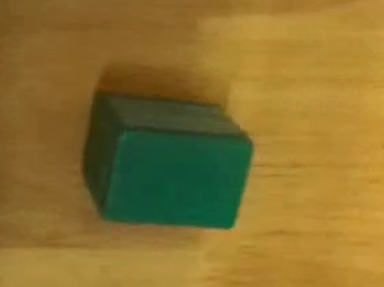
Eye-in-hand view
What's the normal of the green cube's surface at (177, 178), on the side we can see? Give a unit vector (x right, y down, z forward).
x=0.19, y=0.31, z=-0.93
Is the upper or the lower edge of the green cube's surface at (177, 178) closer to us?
The upper edge.
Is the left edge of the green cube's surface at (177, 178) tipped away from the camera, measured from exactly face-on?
No.
